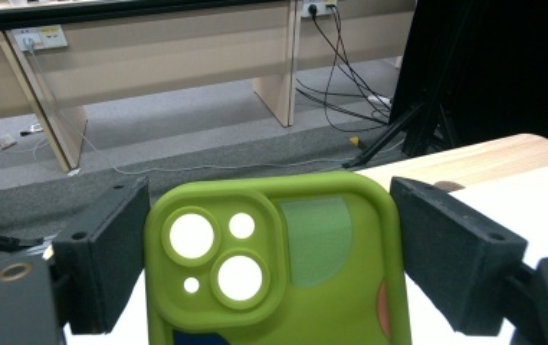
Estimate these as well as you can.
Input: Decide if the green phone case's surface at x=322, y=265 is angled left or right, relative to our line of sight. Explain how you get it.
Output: Normal (right, down, forward): [0.15, -0.04, -0.99]
Result: Right.
